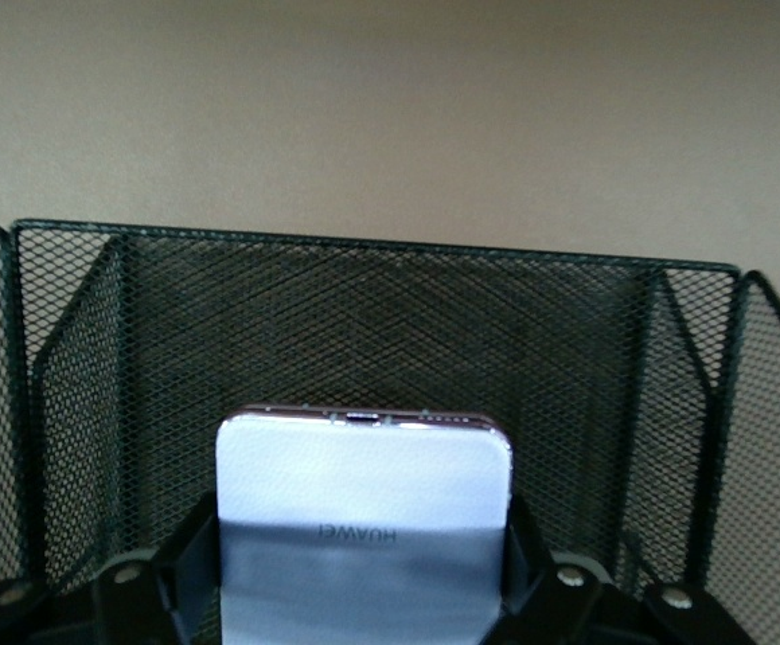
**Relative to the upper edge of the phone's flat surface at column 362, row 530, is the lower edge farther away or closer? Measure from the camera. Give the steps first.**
Normal (right, down, forward): [-0.06, 0.10, -0.99]
Result: Farther away

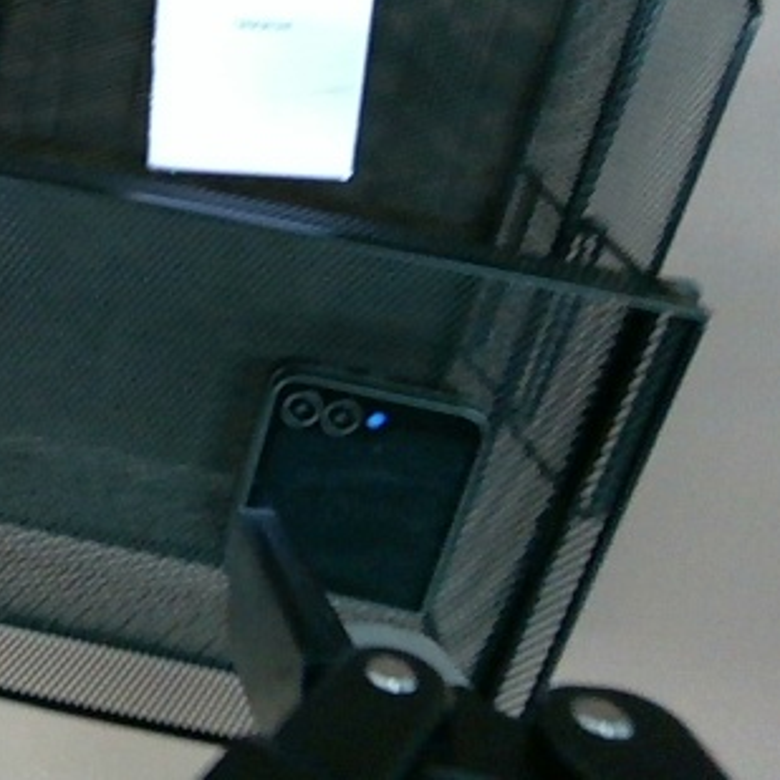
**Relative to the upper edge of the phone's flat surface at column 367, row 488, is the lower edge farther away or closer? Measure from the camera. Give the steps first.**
Normal (right, down, forward): [0.20, 0.45, -0.87]
Result: Farther away

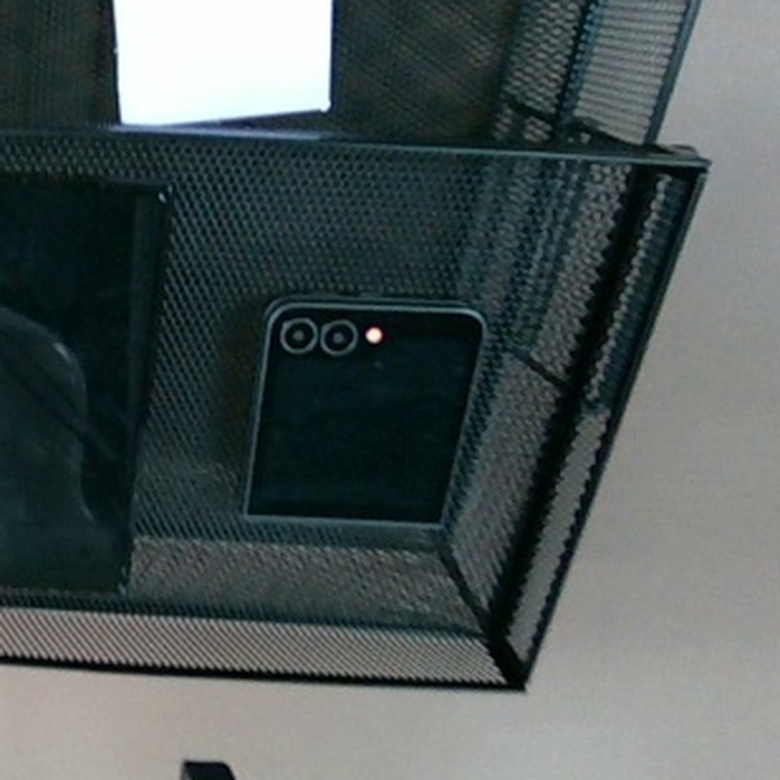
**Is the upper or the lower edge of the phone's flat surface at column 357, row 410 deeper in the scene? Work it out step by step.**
Normal (right, down, forward): [0.26, 0.38, -0.89]
Result: Lower

